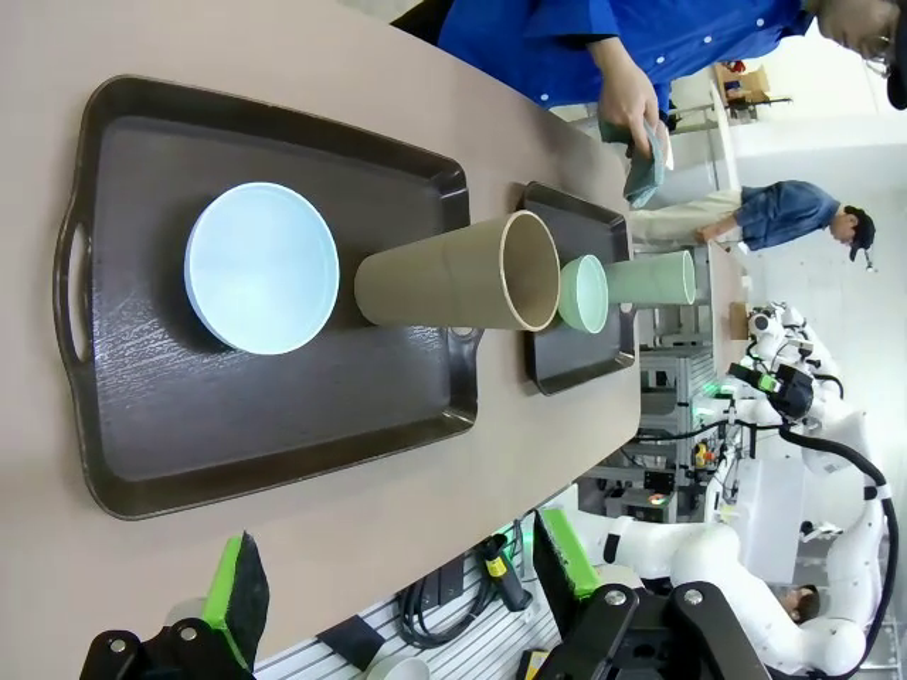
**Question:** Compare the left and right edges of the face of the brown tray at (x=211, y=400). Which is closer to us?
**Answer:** the left edge

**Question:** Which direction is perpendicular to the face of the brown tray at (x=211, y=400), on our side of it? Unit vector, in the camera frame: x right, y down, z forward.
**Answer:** (0.78, -0.03, -0.63)

